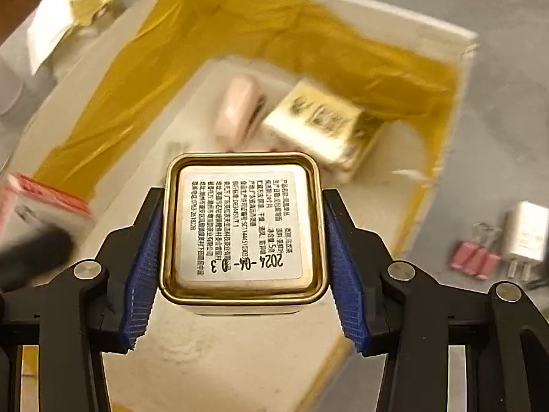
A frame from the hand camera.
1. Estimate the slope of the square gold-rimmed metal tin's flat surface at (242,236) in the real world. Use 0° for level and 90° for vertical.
9°.
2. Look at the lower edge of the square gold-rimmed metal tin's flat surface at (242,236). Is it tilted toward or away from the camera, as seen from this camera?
Toward.
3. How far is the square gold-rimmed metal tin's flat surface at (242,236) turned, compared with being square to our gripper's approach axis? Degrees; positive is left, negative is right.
7
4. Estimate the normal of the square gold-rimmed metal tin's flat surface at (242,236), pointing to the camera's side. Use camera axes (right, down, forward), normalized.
x=0.00, y=-0.24, z=-0.97
